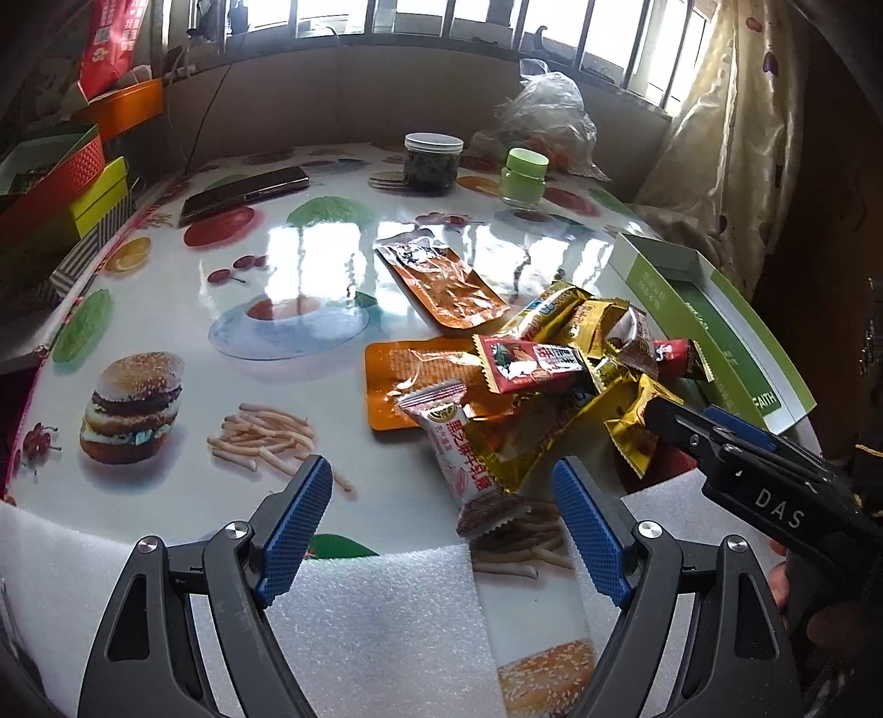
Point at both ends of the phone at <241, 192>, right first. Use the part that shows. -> <308, 174> and <176, 215>
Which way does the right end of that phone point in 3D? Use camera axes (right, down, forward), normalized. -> (0.84, -0.34, 0.42)
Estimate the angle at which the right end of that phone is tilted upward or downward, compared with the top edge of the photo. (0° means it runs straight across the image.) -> Up by 17 degrees
